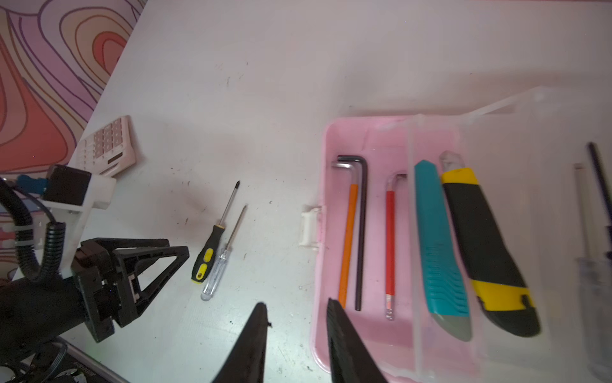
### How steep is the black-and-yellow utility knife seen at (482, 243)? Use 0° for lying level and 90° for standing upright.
3 degrees

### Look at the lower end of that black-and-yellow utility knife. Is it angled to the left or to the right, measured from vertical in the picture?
right

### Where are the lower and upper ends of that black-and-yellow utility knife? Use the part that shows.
(518, 337) and (454, 168)

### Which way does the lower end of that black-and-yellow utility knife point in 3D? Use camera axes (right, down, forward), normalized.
x=0.14, y=0.94, z=-0.32

